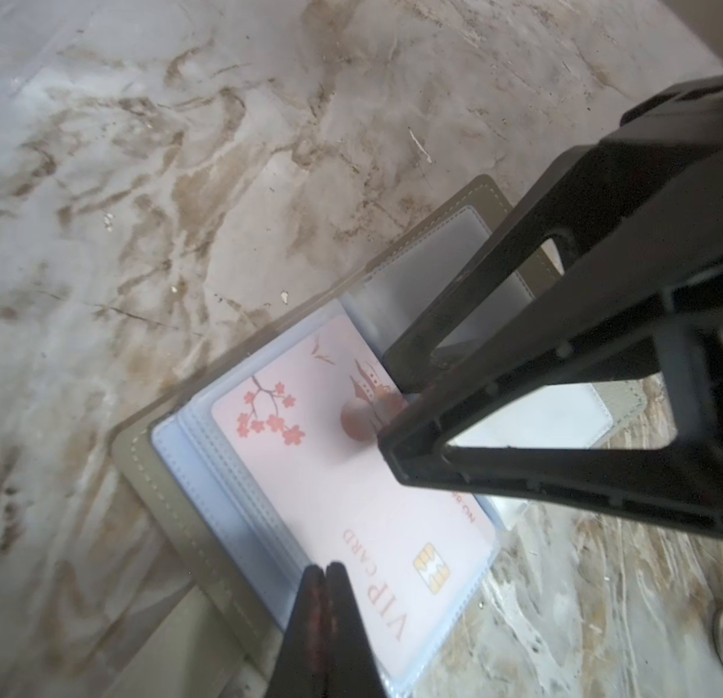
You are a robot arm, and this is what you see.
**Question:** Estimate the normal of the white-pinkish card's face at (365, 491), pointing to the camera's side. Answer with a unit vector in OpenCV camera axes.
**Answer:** (0.48, -0.31, -0.82)

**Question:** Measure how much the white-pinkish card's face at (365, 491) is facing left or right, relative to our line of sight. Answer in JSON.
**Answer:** {"direction": "right", "degrees": 29}

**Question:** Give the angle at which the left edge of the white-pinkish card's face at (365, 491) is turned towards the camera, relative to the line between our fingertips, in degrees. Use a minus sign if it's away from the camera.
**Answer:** 23

